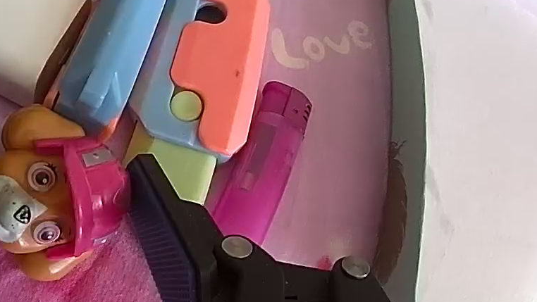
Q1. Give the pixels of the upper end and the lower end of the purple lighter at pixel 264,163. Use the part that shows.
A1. 290,85 and 232,237

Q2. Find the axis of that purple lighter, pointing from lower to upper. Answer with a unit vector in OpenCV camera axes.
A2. x=0.30, y=-0.84, z=0.46

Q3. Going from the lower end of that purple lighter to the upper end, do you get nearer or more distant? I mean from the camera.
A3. More distant.

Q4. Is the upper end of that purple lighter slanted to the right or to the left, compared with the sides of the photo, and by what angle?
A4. Right by 21°.

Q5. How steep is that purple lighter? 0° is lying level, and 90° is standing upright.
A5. 1°.

